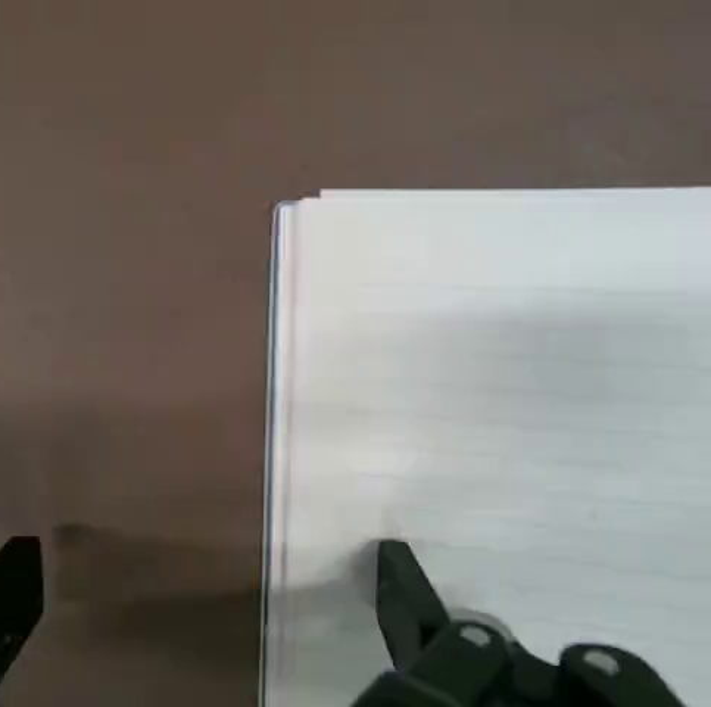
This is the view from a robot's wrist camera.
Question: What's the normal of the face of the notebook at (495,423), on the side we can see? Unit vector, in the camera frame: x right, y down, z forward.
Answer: (0.08, 0.03, -1.00)

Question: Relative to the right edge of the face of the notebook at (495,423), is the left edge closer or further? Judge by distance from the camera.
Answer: Closer

